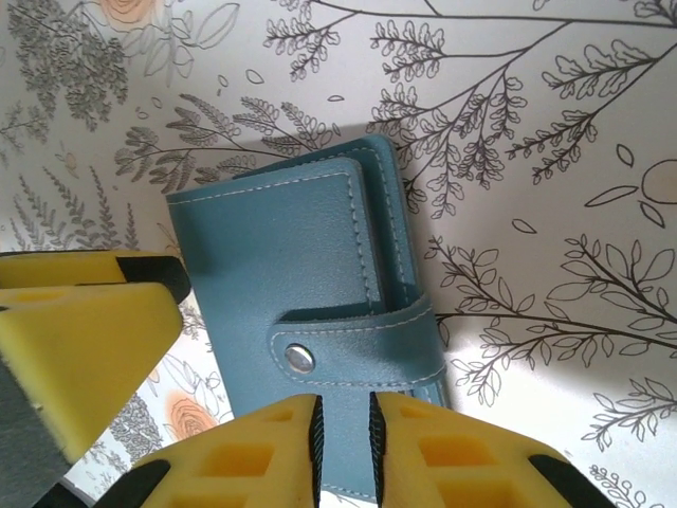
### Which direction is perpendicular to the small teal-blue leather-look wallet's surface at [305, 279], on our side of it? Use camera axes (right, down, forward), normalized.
(-0.48, 0.28, -0.83)

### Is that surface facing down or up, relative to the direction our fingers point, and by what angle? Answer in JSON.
{"direction": "up", "degrees": 7}

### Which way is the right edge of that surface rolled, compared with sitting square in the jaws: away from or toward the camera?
toward

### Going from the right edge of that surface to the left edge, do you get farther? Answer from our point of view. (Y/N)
Y

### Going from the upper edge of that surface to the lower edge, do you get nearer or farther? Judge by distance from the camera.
farther

